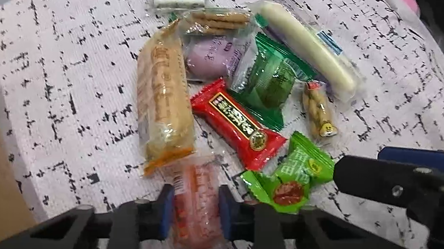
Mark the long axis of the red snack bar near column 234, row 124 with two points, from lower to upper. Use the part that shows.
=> column 269, row 160 and column 200, row 89
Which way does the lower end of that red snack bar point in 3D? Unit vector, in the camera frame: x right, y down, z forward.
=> [0.68, 0.70, -0.21]
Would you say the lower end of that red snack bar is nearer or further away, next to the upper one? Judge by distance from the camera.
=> Nearer
